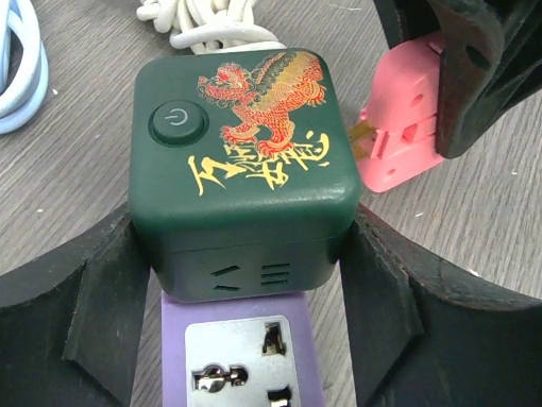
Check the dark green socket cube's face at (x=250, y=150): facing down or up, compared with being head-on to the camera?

Up

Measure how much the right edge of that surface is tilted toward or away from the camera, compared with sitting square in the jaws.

1° toward

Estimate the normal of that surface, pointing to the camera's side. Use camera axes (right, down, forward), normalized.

[0.02, -0.48, -0.88]

